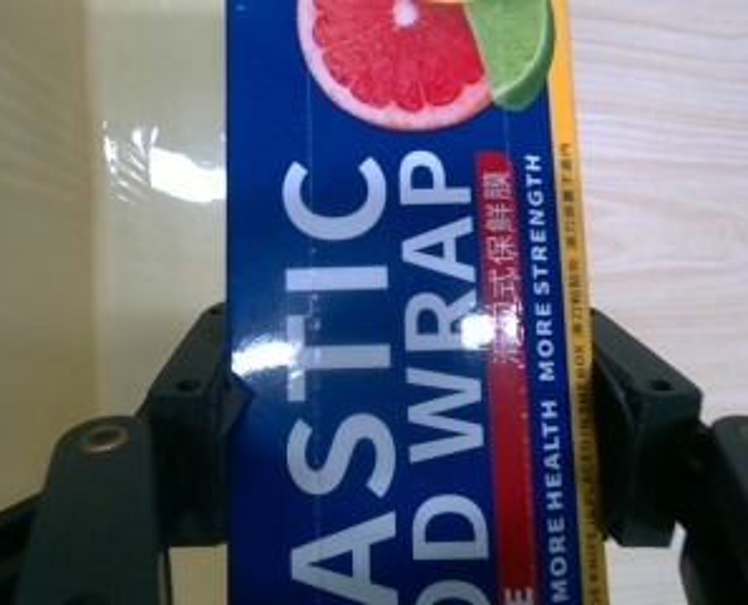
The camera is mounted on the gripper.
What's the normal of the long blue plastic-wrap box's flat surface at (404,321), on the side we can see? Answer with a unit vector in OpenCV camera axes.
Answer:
(0.06, -0.12, -0.99)
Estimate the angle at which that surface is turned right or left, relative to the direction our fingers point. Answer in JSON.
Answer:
{"direction": "none", "degrees": 0}
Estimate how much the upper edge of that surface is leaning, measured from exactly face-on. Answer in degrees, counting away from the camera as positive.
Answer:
5
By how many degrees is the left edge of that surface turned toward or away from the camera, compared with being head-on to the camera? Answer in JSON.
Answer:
{"direction": "toward", "degrees": 7}
